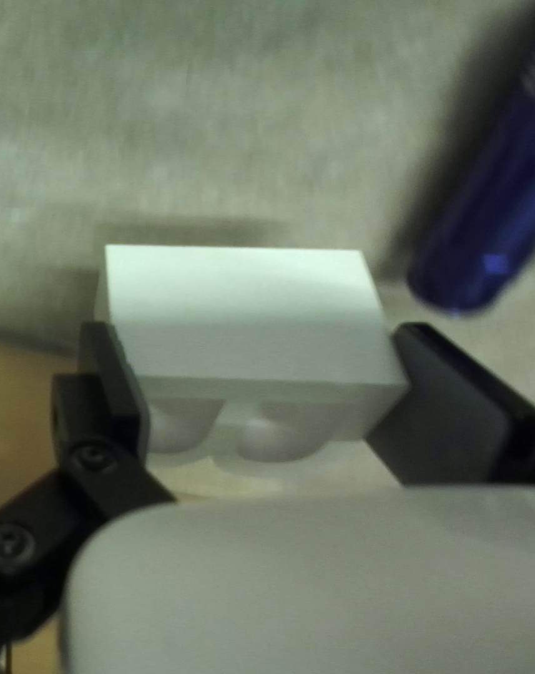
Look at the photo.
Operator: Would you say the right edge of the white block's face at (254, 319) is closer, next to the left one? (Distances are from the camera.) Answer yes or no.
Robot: No
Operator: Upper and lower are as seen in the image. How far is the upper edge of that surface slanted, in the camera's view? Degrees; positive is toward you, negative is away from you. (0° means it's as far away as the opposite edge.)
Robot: -38
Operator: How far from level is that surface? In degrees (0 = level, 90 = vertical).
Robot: 90°
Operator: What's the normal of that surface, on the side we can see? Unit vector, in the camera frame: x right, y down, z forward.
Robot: x=0.30, y=-0.58, z=-0.76
